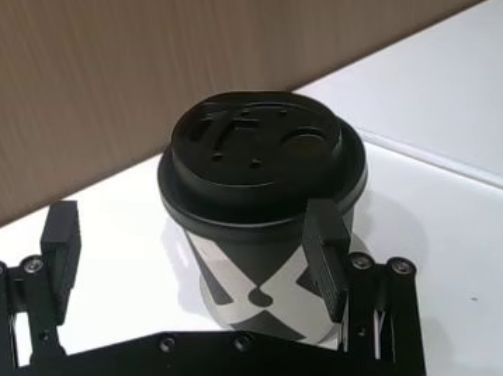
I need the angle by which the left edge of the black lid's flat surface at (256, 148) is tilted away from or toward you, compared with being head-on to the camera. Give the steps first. Normal (right, down, forward): x=-0.06, y=-0.72, z=-0.69
Result: 6 degrees away from me
